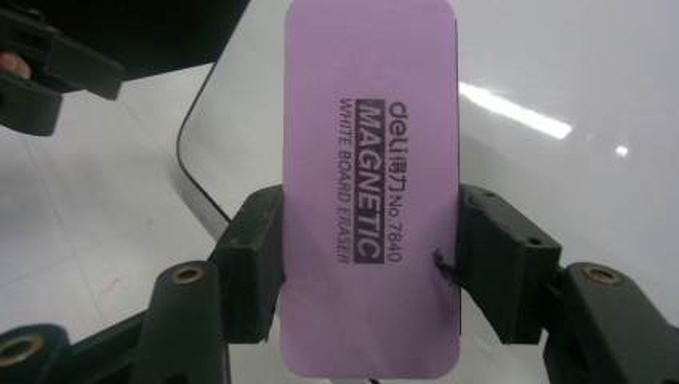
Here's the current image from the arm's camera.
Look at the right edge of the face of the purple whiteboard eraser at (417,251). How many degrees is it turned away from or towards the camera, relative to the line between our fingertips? 2 degrees towards the camera.
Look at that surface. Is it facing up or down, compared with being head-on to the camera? Down.
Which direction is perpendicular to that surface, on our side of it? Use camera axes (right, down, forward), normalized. (-0.03, 0.08, -1.00)
